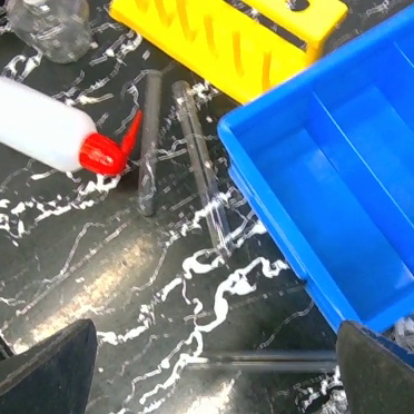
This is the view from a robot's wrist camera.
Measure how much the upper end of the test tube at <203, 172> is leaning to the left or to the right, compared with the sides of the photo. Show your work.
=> Ends: upper <178, 81>; lower <227, 257>
Result: 16 degrees left
